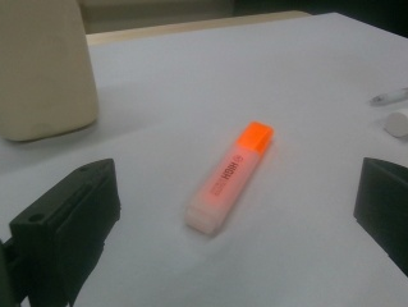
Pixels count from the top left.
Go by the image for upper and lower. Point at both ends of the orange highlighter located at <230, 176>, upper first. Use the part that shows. <265, 124> and <195, 229>
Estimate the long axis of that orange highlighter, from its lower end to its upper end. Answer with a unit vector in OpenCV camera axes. x=0.48, y=-0.57, z=0.67
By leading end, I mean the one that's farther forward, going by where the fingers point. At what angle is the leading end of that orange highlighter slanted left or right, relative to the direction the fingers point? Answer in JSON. {"direction": "right", "degrees": 30}
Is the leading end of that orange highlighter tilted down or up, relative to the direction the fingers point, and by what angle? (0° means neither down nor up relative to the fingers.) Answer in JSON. {"direction": "up", "degrees": 23}
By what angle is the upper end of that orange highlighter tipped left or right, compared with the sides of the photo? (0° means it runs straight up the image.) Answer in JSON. {"direction": "right", "degrees": 34}
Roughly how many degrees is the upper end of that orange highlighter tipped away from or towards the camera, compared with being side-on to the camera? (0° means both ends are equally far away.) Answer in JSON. {"direction": "away", "degrees": 44}
